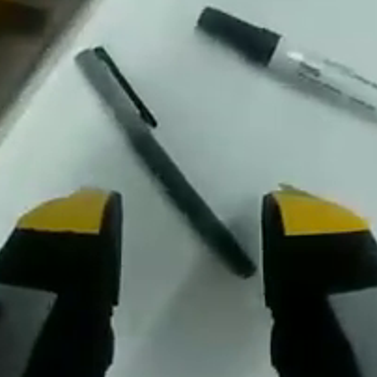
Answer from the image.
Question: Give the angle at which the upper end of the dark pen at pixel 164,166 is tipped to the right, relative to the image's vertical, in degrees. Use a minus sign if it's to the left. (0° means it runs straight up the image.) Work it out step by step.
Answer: Ends: upper 87,48; lower 247,278
Result: -35

